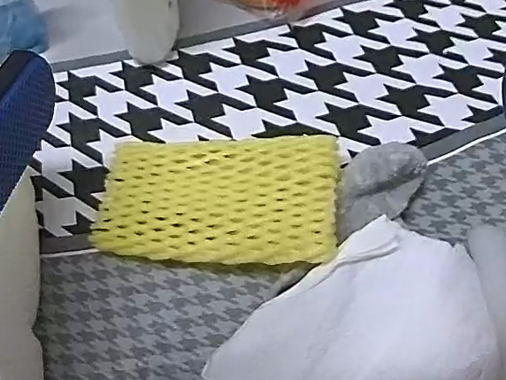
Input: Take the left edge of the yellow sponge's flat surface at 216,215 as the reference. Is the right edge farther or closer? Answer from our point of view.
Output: closer
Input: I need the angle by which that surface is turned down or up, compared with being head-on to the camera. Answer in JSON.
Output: {"direction": "up", "degrees": 31}
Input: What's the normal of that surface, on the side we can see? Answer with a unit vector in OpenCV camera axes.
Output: x=-0.29, y=-0.52, z=-0.80
